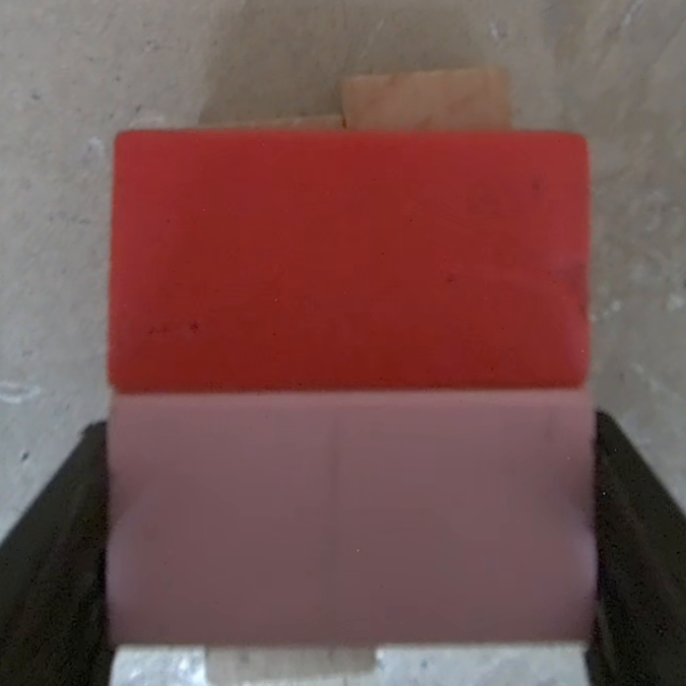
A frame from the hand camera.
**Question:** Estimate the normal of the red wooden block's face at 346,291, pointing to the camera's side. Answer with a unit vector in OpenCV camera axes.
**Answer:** [0.03, 0.27, -0.96]

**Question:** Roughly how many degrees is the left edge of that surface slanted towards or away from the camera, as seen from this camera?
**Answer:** towards the camera by 2°

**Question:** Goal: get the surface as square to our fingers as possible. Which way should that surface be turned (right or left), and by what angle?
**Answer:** turn it left by 1°

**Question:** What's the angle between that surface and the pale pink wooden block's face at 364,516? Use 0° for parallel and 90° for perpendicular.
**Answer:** 2°

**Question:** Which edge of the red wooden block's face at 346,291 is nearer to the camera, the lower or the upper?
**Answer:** the upper edge

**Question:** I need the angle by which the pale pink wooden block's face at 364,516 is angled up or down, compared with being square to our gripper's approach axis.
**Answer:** up by 34°

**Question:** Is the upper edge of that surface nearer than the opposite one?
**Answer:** yep

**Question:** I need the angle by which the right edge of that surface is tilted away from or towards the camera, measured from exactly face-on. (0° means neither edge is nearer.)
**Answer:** away from the camera by 4°

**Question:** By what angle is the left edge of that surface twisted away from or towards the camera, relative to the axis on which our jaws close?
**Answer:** towards the camera by 1°

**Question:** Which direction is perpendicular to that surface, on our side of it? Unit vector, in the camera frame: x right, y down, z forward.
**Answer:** [0.03, 0.23, -0.97]

